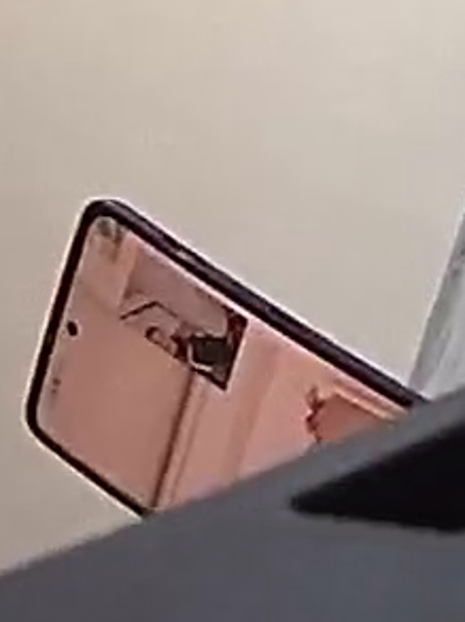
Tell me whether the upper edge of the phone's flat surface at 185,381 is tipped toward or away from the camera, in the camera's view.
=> toward
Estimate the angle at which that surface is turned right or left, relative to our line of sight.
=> 32° left
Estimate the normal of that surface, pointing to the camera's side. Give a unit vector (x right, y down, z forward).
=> [-0.49, 0.10, -0.86]
